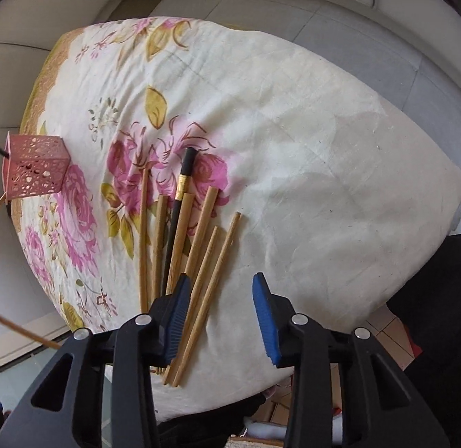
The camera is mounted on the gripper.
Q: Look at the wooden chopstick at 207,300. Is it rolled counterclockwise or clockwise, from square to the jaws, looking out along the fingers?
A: clockwise
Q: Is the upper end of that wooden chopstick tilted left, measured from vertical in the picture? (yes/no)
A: no
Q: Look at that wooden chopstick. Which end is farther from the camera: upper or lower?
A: lower
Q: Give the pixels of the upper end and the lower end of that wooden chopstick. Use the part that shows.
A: 238,212 and 174,387
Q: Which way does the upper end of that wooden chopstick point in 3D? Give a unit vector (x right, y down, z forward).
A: (0.31, -0.91, -0.28)
